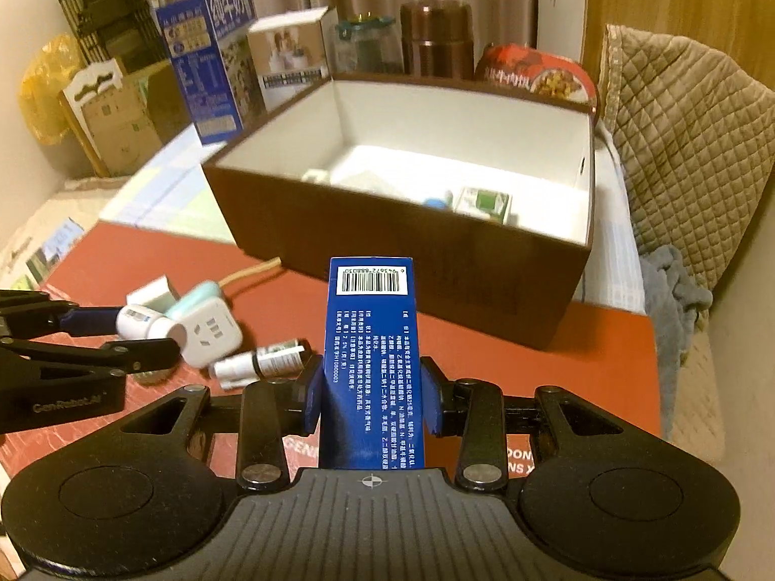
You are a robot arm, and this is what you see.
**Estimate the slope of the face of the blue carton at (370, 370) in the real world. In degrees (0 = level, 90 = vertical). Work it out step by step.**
Normal (right, down, forward): x=0.02, y=-0.56, z=-0.83
Up: x=-0.09, y=-0.62, z=-0.78
Result: 8 deg

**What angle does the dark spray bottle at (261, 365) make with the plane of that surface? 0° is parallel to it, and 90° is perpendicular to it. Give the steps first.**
Ends: right (313, 350); left (210, 378)
Axis, left to right (right, down, forward): x=0.95, y=-0.30, z=0.01
Other normal: x=0.02, y=-0.56, z=-0.83
Result: 11 deg

